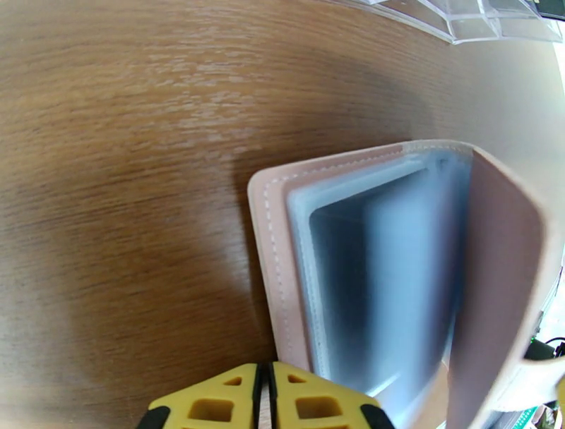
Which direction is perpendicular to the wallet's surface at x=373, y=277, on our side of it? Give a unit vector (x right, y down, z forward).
[0.40, 0.17, -0.90]
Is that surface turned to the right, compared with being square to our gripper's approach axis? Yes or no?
Yes
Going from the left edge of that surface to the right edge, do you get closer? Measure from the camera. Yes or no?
No
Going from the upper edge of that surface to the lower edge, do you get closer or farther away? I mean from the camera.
Farther away
